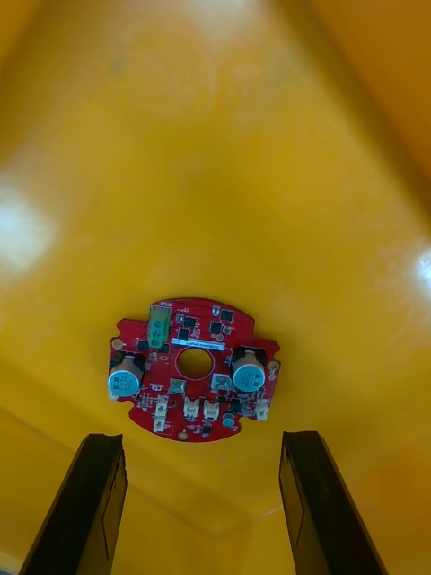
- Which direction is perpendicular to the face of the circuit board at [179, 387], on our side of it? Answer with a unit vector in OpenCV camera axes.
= x=0.01, y=0.34, z=-0.94
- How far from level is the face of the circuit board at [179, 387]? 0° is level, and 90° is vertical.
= 9 degrees
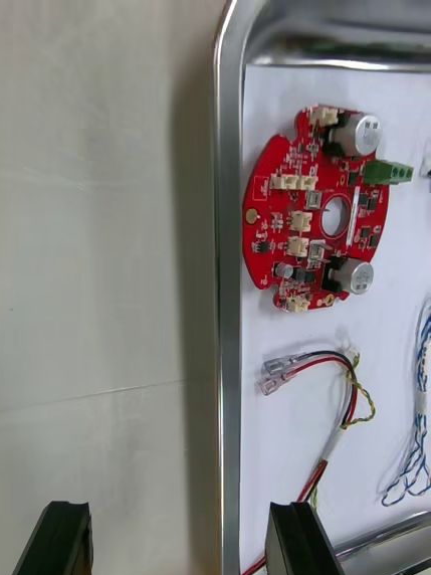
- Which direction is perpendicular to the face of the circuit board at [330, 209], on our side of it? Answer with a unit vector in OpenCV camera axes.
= x=0.47, y=0.28, z=-0.84
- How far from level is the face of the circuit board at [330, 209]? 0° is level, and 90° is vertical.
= 5 degrees
